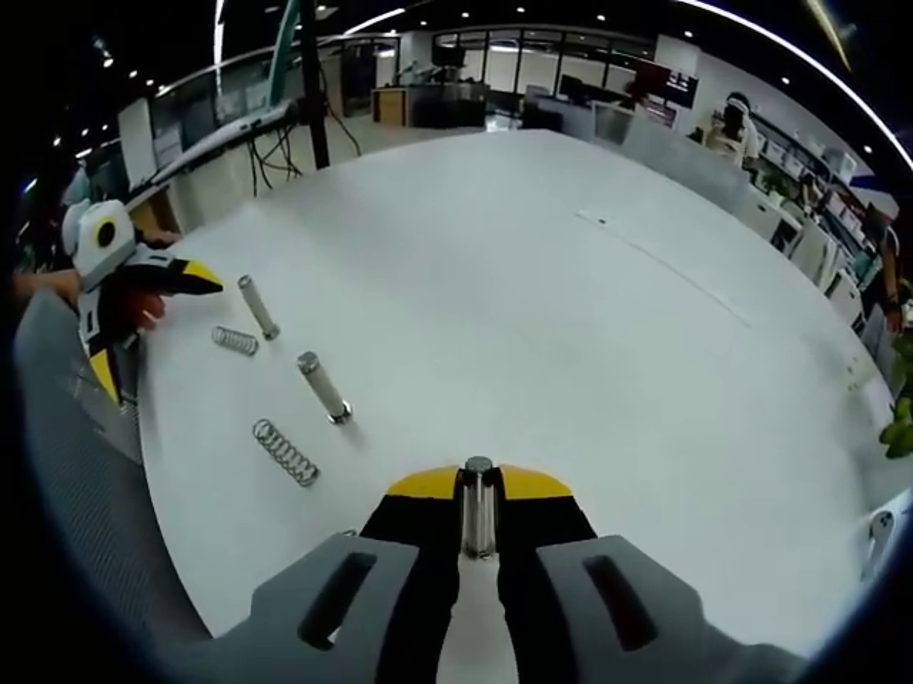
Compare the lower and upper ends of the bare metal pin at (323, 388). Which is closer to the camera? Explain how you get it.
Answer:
Ends: upper (302, 354); lower (346, 421)
Axis, lower to upper (right, down, forward): (-0.01, -0.65, -0.76)
Result: the upper end
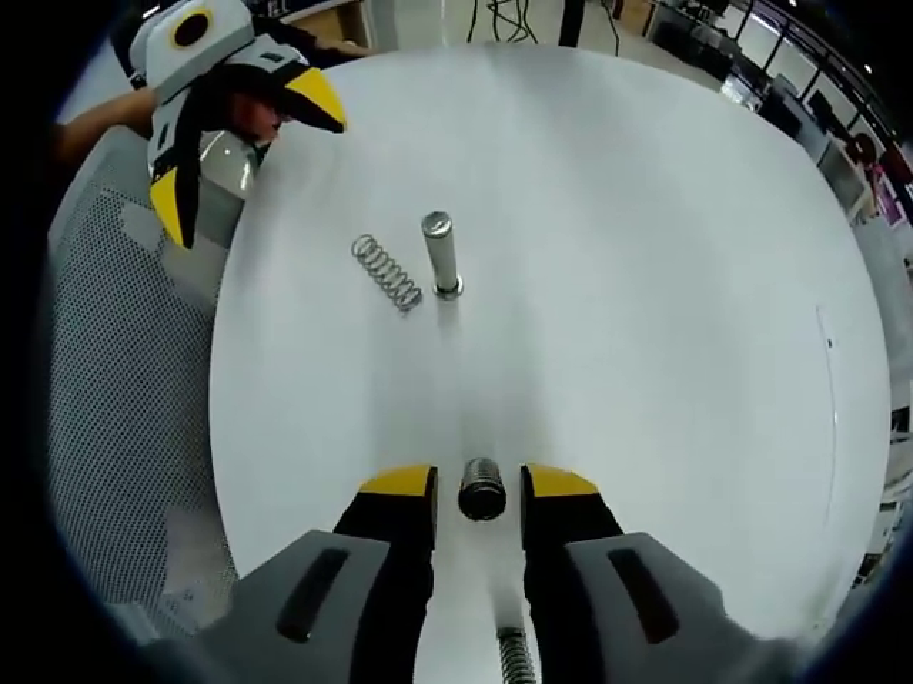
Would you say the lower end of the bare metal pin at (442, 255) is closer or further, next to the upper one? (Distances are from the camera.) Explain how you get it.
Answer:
Ends: lower (451, 299); upper (433, 211)
Axis, upper to lower (right, down, forward): (0.07, 0.27, 0.96)
Result: further
